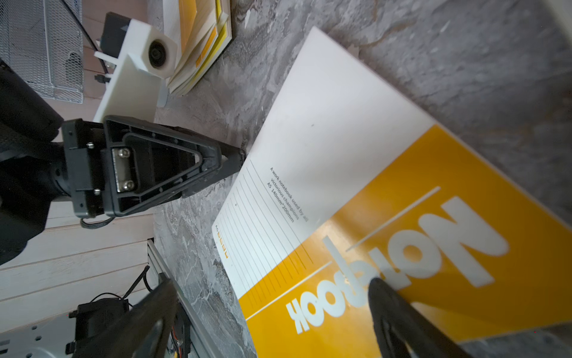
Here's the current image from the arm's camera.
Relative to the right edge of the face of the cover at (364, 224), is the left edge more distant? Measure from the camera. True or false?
True

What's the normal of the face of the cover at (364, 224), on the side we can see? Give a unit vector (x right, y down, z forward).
[-0.72, 0.04, -0.69]

